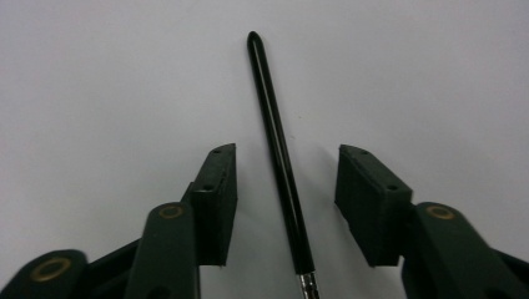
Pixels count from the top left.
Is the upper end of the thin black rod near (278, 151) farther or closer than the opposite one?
Farther
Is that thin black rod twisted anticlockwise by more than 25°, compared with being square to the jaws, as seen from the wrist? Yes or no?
No
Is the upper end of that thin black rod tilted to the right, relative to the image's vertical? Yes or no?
No
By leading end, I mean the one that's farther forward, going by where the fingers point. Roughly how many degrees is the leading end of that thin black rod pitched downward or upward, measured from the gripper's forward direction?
60° upward
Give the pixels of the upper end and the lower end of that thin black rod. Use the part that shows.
(252, 31) and (305, 273)
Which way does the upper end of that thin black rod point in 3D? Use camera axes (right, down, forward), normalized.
x=-0.20, y=-0.96, z=0.20
